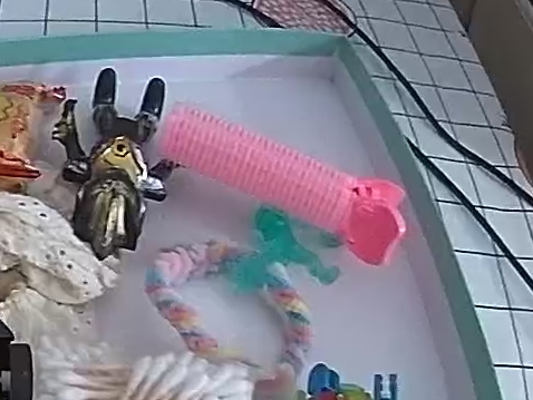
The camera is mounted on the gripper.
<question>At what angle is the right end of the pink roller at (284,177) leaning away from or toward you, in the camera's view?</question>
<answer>Away by 4°</answer>
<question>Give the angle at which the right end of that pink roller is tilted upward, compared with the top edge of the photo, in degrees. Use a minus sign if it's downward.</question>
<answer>-24</answer>
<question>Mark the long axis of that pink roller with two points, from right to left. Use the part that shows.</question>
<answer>(403,235) and (162,126)</answer>
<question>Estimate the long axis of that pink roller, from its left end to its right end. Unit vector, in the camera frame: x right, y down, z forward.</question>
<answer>[0.92, 0.38, 0.05]</answer>
